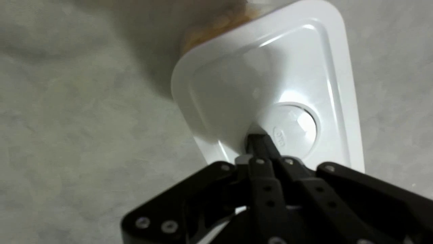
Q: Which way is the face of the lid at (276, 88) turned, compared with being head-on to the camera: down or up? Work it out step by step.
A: Normal (right, down, forward): x=0.04, y=0.46, z=-0.89
Result: Down.
